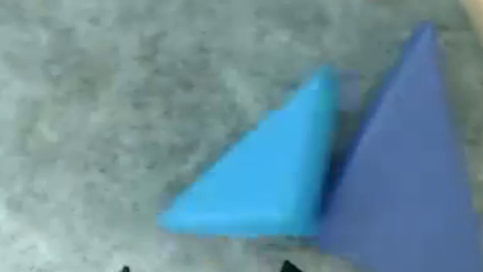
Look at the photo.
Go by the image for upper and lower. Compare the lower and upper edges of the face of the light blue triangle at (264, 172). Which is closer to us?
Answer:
lower
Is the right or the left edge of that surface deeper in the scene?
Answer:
left
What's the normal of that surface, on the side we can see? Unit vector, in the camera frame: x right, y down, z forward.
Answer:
x=-0.31, y=-0.36, z=-0.88
